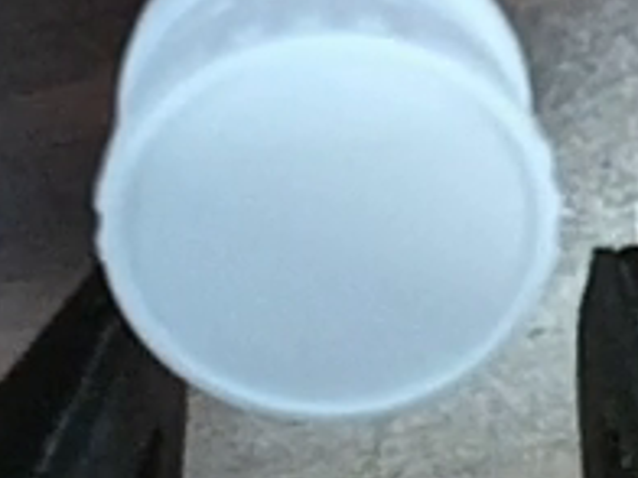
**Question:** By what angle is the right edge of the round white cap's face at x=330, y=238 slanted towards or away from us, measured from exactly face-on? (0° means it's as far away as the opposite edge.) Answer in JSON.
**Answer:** {"direction": "away", "degrees": 2}

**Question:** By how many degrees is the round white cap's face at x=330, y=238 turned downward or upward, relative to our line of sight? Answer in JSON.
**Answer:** {"direction": "down", "degrees": 27}

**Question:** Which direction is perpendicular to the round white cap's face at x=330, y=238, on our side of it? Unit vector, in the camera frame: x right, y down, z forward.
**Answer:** (0.02, 0.46, -0.89)

